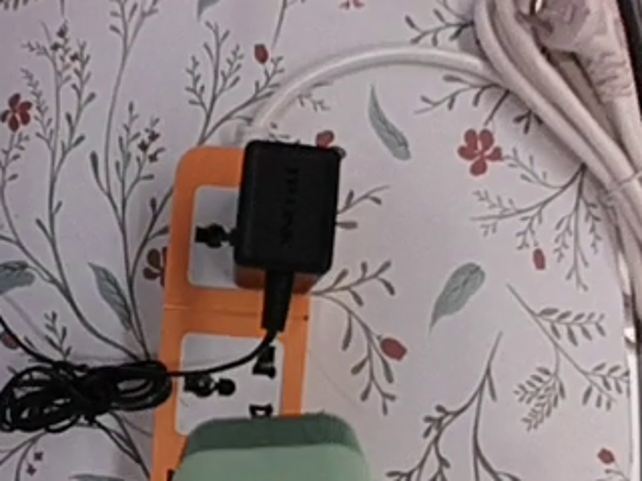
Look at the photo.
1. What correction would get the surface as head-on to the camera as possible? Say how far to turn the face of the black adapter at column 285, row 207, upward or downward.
Turn it 11 degrees down.
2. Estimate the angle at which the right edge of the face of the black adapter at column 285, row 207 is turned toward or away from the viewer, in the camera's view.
5 degrees away.
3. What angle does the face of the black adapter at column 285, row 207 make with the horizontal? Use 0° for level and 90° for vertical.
2 degrees.
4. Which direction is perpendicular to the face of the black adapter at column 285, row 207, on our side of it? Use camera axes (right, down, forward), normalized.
(0.13, -0.14, -0.98)
